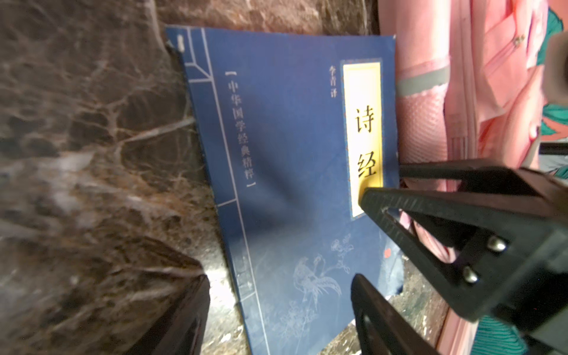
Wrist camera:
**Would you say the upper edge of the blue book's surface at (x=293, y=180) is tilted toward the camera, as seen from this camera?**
Yes

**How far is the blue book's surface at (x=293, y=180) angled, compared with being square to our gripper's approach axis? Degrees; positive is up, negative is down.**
17

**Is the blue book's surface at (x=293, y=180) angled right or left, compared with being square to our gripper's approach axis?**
Right

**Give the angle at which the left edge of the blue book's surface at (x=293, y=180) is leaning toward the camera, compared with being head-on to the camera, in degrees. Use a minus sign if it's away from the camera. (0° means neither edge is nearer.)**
32

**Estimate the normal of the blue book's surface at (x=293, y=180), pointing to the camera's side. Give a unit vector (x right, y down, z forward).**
x=0.49, y=0.18, z=-0.86

